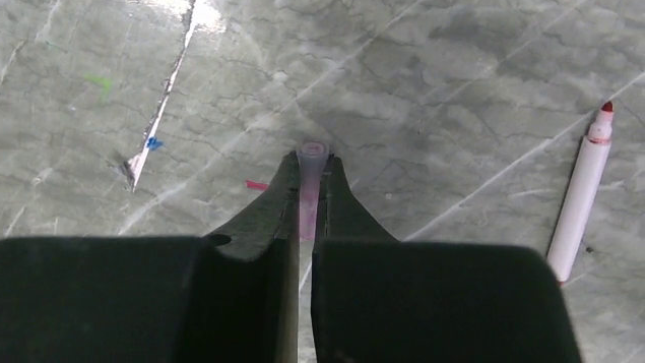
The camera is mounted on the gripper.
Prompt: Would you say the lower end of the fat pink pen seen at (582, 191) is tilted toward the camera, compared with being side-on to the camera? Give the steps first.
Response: Ends: lower (554, 279); upper (609, 101)
Axis, upper to lower (right, down, forward): (0.00, 0.84, 0.54)
Result: No.

